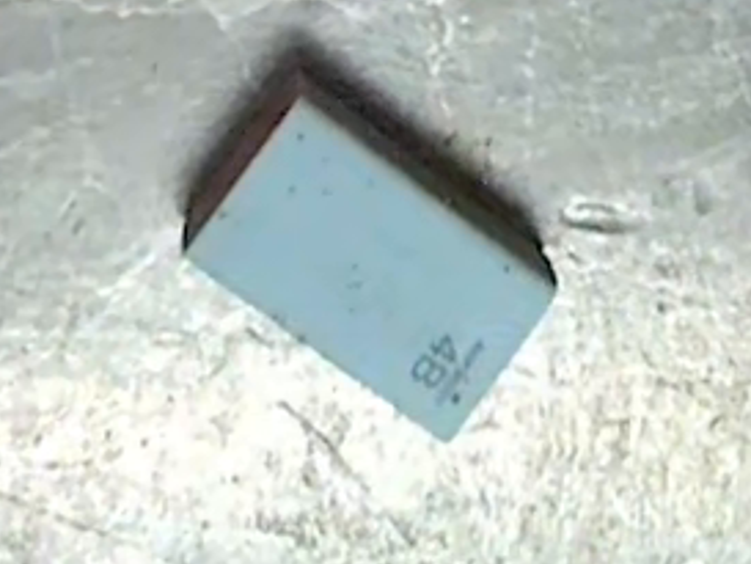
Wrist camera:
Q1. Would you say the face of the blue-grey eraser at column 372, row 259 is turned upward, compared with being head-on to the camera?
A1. no

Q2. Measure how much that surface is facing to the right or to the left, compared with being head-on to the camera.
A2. 6 degrees right

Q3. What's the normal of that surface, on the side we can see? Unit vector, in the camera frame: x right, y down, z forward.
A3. (0.10, 0.46, -0.88)

